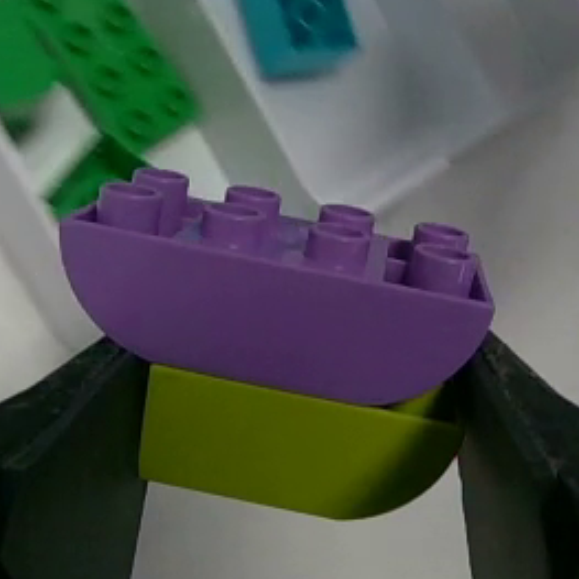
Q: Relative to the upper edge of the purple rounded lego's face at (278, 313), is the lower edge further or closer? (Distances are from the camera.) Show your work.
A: Normal (right, down, forward): (-0.12, 0.36, -0.92)
Result: further
